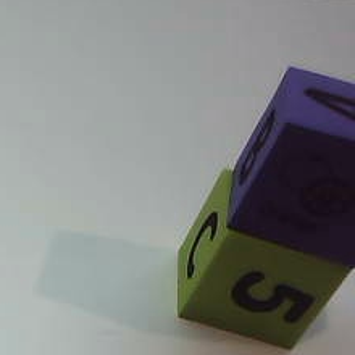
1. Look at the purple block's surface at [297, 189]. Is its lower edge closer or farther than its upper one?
Farther.
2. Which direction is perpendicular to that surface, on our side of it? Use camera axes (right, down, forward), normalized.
(-0.08, 0.45, -0.89)
